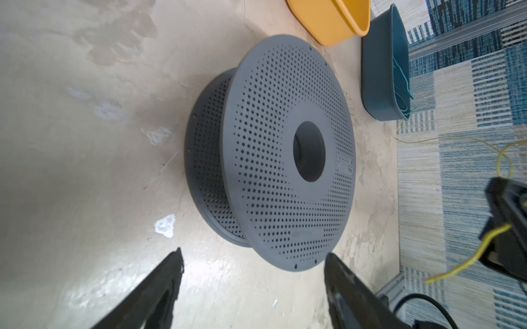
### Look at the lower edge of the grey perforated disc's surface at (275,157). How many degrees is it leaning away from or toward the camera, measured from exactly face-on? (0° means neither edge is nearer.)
5 degrees toward

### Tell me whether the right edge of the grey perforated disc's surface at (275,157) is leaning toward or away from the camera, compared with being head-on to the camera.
away

